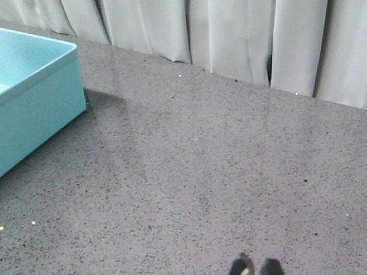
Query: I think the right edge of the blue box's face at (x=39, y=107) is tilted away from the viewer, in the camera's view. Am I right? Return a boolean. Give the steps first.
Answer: Normal (right, down, forward): x=0.89, y=0.30, z=-0.35
Result: True
